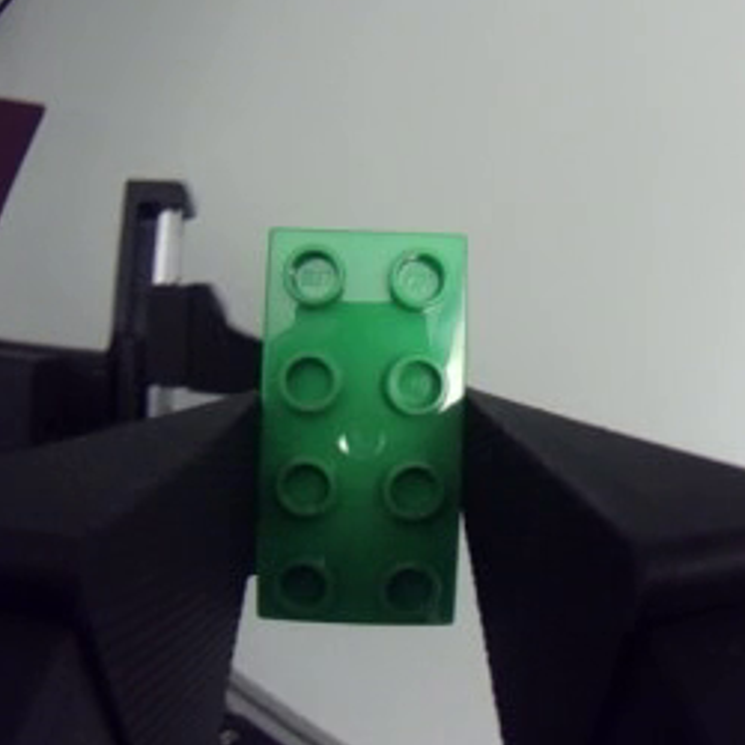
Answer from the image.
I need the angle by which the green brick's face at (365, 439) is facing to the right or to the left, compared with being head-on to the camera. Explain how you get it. Normal (right, down, forward): [0.02, 0.05, -1.00]
Result: 0°
